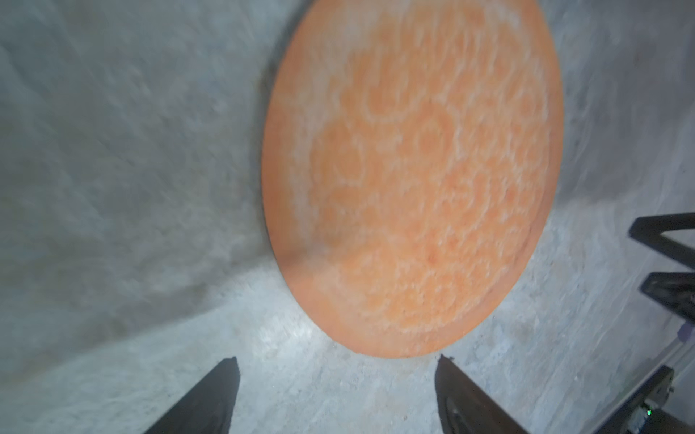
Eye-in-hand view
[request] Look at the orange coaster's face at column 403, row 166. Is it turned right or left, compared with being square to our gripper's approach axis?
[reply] Right.
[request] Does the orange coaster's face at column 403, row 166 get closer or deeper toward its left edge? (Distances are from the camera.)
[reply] Closer.
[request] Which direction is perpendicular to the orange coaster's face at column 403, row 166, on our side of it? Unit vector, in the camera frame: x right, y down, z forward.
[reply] [0.40, 0.20, -0.90]
